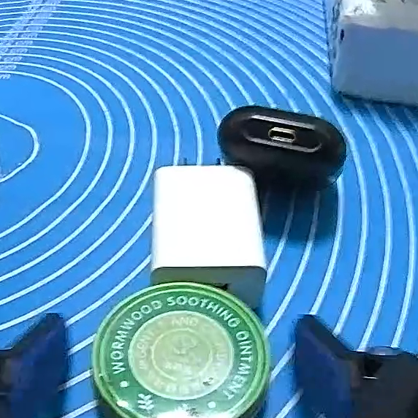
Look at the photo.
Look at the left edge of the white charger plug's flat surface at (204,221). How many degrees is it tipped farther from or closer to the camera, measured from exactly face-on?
2° closer to the camera
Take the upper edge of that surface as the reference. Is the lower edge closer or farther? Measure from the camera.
Closer
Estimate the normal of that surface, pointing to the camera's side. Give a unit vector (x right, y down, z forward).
x=0.03, y=-0.70, z=-0.71
